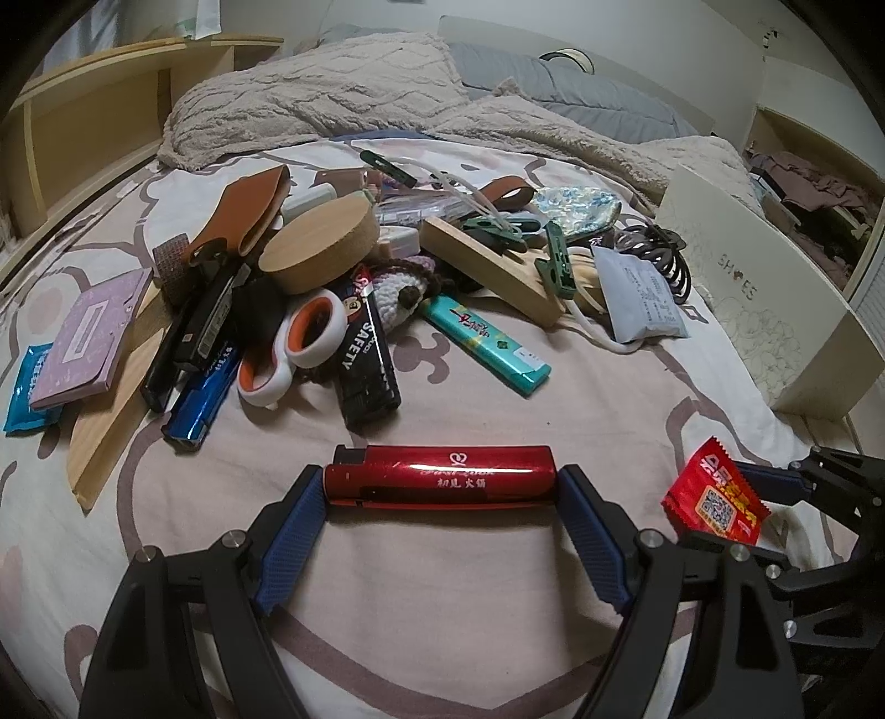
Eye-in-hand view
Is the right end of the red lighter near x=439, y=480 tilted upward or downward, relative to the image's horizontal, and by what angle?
Up by 1 degree
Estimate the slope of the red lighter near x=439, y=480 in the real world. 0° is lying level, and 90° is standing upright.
3 degrees
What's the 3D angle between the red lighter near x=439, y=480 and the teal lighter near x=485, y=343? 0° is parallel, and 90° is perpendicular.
52 degrees
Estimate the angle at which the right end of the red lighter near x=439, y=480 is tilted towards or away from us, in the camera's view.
Away by 4 degrees
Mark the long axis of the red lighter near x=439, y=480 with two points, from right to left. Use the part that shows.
x=556, y=474 and x=323, y=478
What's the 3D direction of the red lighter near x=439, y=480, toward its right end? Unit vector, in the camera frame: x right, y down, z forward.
[1.00, 0.01, 0.07]
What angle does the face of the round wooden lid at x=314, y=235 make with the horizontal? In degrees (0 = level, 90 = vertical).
22 degrees
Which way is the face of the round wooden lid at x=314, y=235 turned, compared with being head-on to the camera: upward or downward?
Up
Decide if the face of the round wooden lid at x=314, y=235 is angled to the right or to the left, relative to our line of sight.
Left
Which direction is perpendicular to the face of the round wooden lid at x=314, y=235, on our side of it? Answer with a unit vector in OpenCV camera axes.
[-0.23, -0.58, -0.78]
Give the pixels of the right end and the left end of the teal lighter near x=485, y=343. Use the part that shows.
x=540, y=388 and x=429, y=298
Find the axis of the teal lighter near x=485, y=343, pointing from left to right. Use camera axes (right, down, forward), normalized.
[0.65, 0.59, -0.48]
